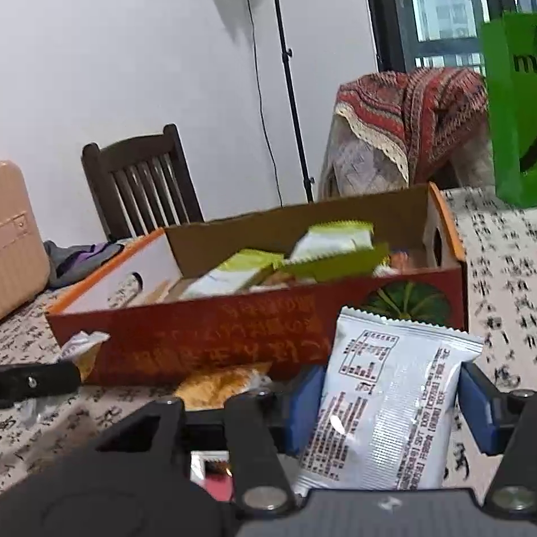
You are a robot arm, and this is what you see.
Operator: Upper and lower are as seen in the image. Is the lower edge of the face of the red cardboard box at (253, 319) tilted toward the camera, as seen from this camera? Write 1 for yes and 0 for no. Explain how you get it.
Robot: Normal (right, down, forward): x=-0.25, y=0.43, z=-0.86
Result: 0
